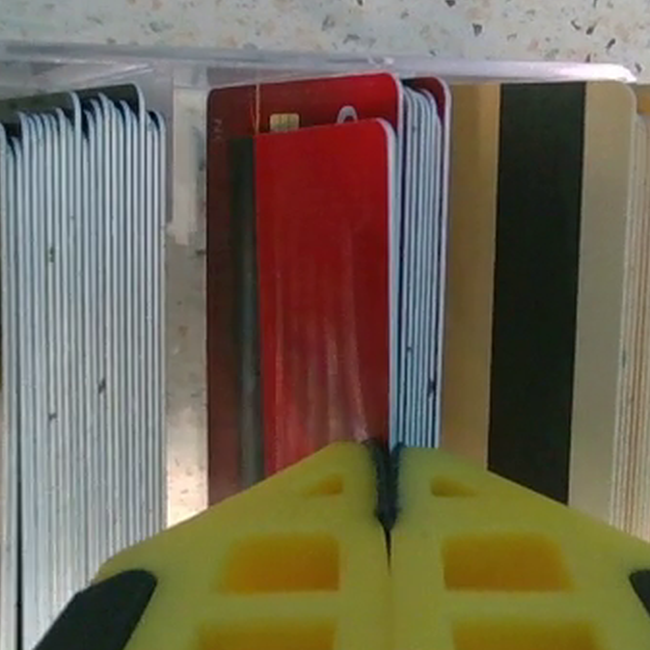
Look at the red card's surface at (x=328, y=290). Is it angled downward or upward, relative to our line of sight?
Down
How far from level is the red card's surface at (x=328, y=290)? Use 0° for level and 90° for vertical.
61 degrees
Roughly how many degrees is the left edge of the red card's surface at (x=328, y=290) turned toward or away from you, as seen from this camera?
Away by 47 degrees
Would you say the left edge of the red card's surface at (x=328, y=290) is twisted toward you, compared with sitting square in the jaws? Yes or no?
No
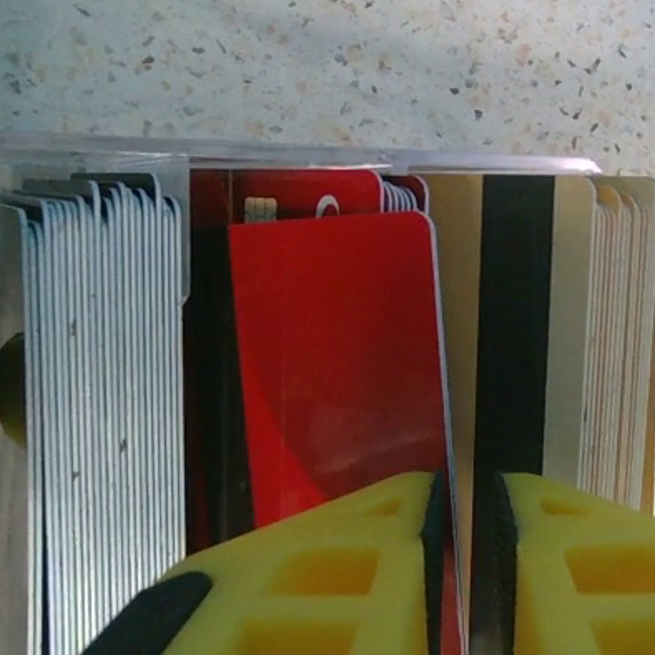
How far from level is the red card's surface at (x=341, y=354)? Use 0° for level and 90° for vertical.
31 degrees
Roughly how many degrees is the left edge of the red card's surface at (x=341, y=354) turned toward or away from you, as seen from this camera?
Away by 20 degrees
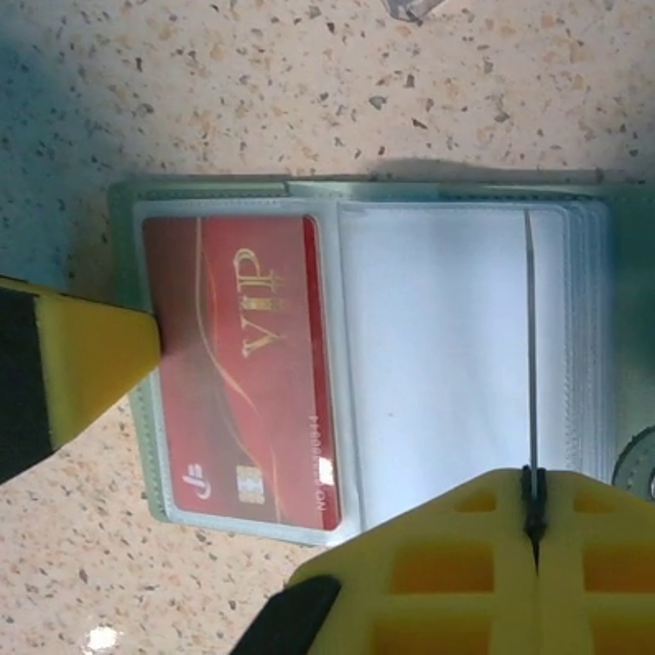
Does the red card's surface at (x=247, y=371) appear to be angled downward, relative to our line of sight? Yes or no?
Yes
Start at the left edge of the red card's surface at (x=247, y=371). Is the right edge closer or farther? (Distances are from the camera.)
Closer
